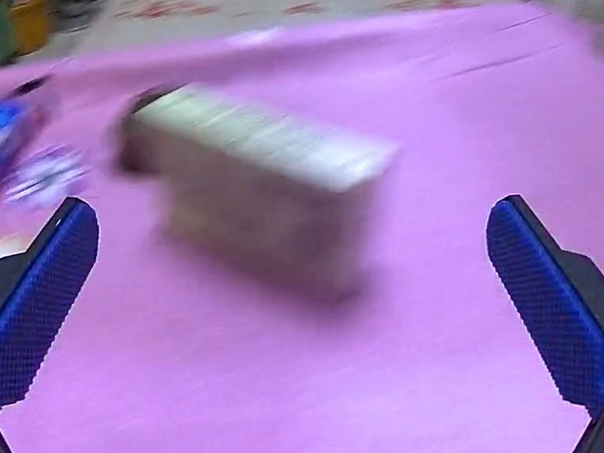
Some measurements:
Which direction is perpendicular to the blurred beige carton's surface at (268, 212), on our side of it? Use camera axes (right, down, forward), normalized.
(-0.46, 0.60, -0.66)
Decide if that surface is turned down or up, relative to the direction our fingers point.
down
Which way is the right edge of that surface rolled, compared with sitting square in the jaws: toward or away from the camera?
toward
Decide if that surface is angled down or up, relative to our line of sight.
down
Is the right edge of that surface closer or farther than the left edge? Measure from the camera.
closer
